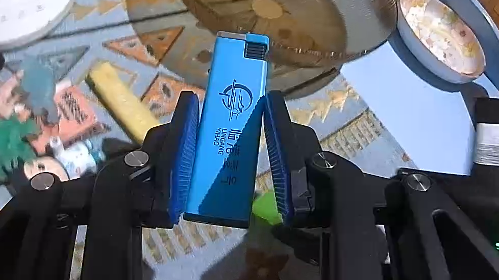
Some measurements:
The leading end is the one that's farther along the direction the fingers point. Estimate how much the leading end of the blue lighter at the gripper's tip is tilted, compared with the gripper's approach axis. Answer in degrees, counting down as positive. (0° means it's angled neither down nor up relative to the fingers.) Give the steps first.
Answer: Ends: upper (246, 32); lower (212, 224)
Axis, lower to upper (right, down, forward): (0.14, -0.97, 0.22)
Fingers: (-0.07, -0.61, 0.79)
Result: -41
